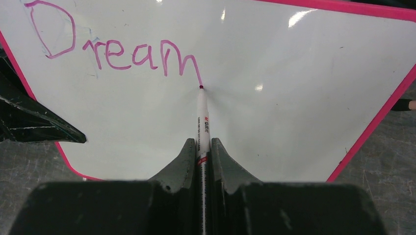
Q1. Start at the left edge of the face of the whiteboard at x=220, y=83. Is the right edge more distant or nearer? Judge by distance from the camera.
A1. Nearer.

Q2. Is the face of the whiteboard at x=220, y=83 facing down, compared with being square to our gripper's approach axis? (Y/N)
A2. N

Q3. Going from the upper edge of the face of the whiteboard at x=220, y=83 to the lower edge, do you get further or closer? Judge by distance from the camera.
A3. Further.

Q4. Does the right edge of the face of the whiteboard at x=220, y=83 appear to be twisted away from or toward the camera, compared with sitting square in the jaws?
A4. Toward.

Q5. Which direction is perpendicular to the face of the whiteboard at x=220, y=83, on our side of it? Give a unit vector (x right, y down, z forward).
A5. x=-0.19, y=0.60, z=-0.78

